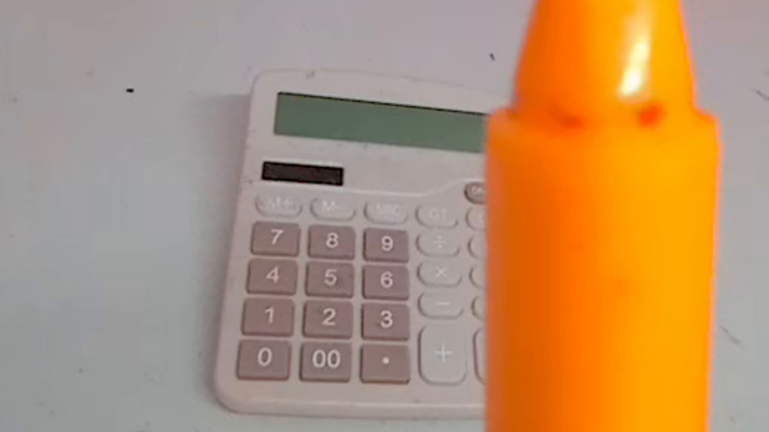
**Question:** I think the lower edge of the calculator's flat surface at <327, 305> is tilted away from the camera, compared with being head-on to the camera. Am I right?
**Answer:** No.

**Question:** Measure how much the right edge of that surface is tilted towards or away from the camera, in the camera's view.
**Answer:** Away by 6 deg.

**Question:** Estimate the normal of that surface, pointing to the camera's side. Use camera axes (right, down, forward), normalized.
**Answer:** (0.13, -0.62, -0.78)

